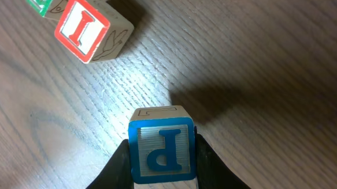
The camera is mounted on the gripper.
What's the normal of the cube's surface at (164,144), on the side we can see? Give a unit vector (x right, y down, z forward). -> (0.05, 0.06, -1.00)
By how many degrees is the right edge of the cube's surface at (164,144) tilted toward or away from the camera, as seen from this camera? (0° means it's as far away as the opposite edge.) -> 2 degrees away from the camera
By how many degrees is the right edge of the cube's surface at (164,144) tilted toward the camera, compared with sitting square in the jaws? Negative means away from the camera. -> 0
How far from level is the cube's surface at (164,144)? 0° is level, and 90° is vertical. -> 22 degrees
